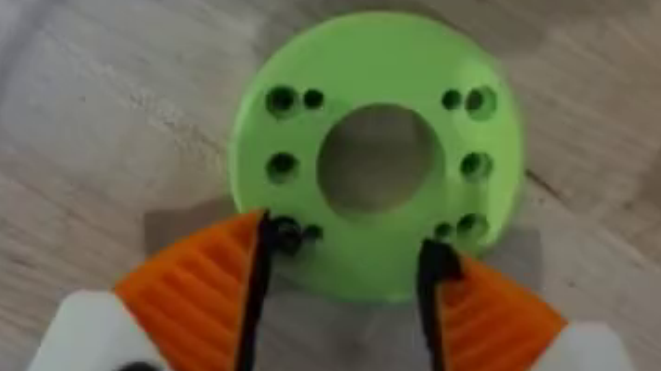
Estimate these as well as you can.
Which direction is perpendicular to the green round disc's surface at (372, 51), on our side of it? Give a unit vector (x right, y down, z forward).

x=0.07, y=0.25, z=-0.97

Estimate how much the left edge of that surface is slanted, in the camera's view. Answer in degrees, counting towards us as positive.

7

